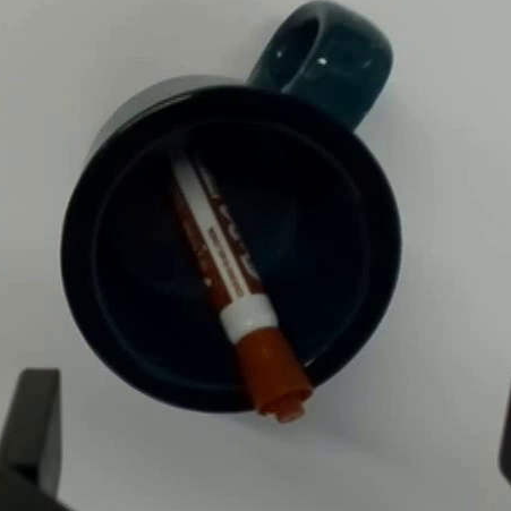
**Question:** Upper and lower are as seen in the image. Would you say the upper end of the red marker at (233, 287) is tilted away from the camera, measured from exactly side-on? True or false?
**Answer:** true

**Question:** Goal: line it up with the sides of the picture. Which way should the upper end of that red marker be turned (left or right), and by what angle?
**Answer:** turn it right by 22 deg

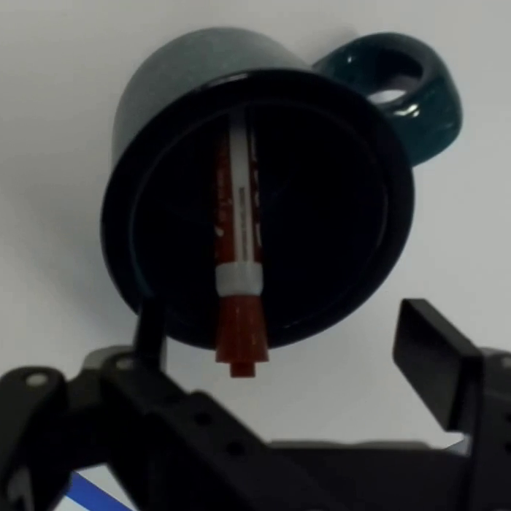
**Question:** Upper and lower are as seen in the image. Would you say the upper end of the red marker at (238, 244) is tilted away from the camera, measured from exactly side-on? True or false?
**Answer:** true

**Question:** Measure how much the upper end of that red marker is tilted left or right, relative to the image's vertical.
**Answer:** left by 2 deg

